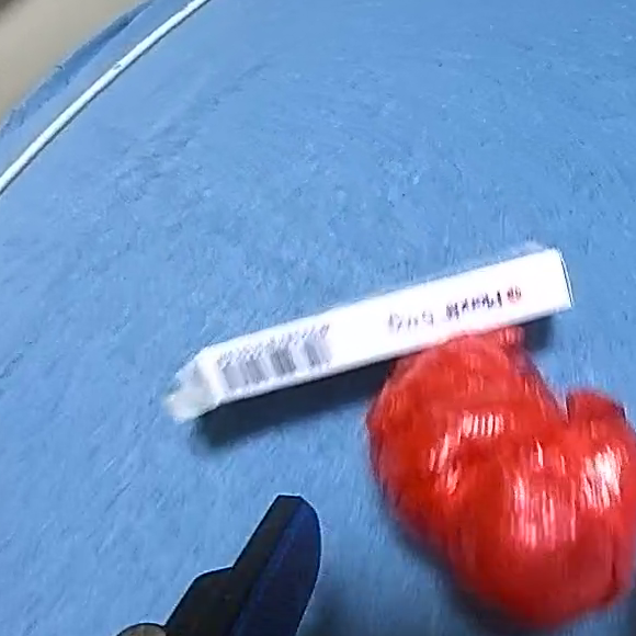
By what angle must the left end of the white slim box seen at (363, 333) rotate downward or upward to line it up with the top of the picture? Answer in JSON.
{"turn": "up", "degrees": 15}
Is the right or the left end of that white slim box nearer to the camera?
the right end
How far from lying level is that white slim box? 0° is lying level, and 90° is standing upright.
3 deg
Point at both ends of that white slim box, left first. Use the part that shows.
(160, 389) and (568, 278)
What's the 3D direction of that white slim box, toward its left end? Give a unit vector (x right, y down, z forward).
x=-0.94, y=0.26, z=0.22
